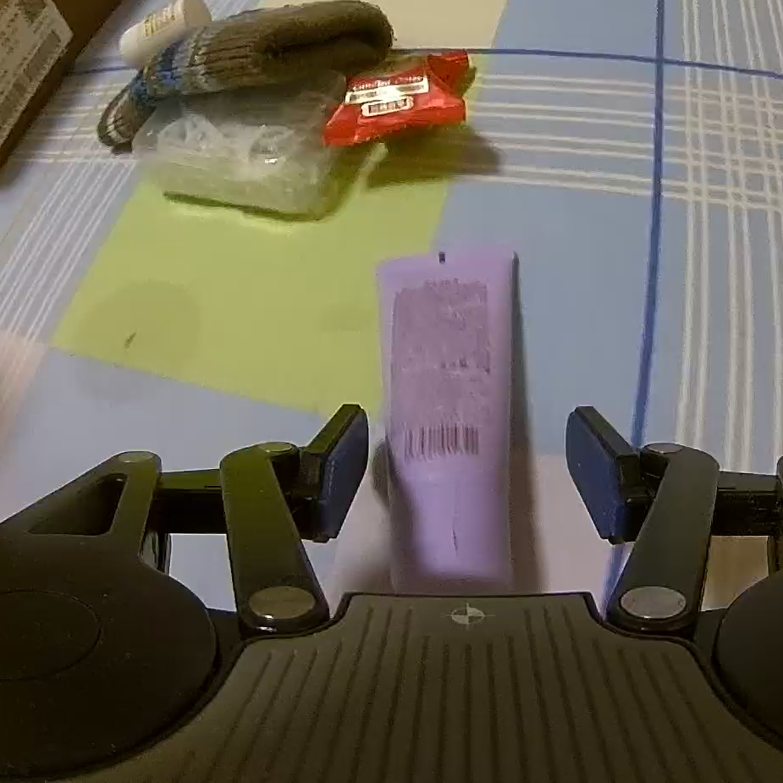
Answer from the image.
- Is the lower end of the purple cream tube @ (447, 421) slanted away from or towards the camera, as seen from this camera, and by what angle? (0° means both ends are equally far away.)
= towards by 20°
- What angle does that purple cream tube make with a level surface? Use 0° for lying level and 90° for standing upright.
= 1°
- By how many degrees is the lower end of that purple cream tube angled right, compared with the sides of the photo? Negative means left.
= 1
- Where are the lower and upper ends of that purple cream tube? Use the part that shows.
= (450, 593) and (445, 247)
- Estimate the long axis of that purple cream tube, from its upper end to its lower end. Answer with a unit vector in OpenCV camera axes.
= [-0.03, 0.93, -0.36]
